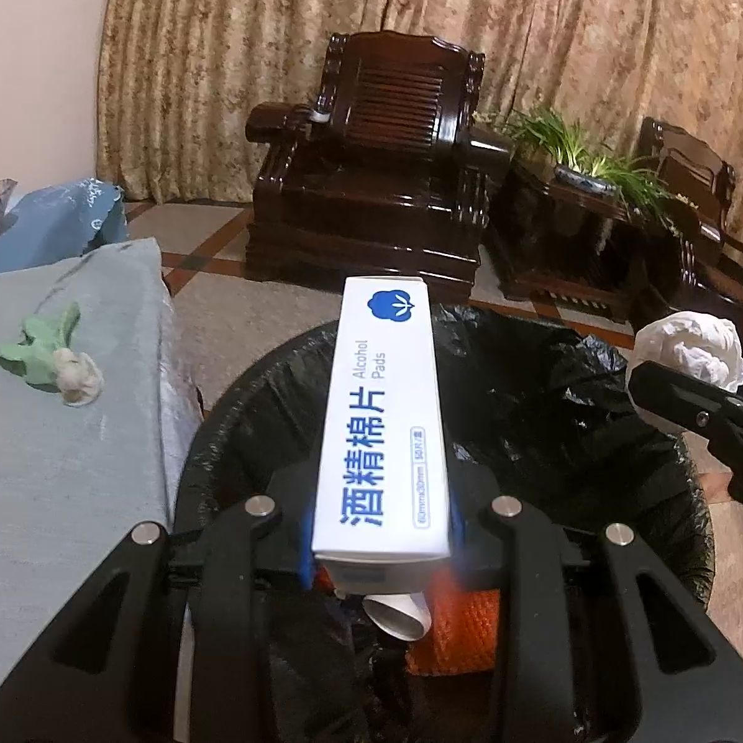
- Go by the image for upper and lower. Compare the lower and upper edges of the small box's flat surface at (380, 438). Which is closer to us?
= The lower edge
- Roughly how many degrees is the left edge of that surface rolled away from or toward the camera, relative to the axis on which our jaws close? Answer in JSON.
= {"direction": "toward", "degrees": 2}
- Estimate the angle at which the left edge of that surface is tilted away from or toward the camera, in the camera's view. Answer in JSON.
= {"direction": "toward", "degrees": 3}
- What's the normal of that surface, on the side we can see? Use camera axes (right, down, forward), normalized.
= x=0.03, y=-0.66, z=-0.75
